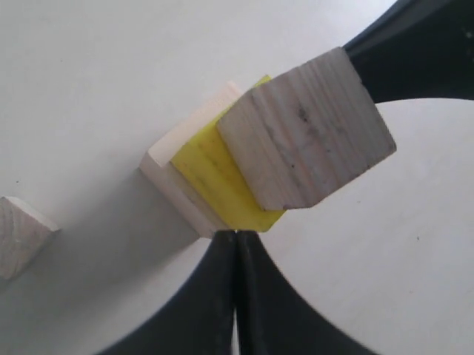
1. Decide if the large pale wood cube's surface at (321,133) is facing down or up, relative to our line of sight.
up
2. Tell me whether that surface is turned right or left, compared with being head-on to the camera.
right
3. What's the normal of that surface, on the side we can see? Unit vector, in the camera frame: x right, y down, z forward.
[0.28, -0.09, -0.96]
